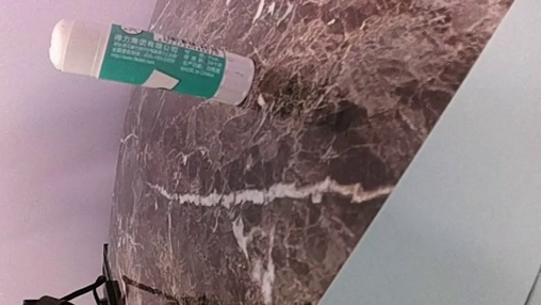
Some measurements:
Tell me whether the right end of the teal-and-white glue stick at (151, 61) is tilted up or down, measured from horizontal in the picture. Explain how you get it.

Ends: right (251, 85); left (49, 44)
Result: down

